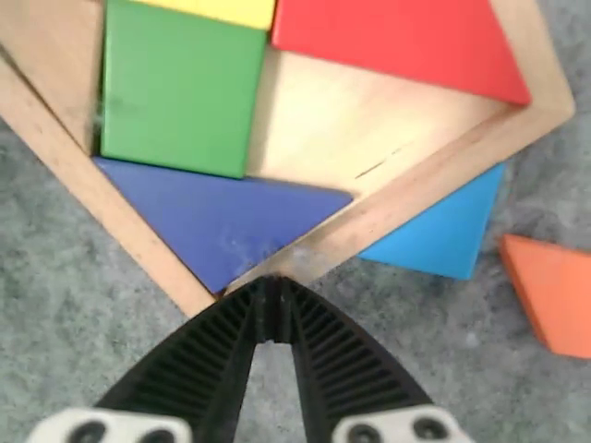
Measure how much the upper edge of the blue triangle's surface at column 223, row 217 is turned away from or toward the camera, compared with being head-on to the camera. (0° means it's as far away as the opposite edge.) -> 18° toward the camera
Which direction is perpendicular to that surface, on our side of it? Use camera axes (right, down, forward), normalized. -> (0.09, 0.32, -0.94)
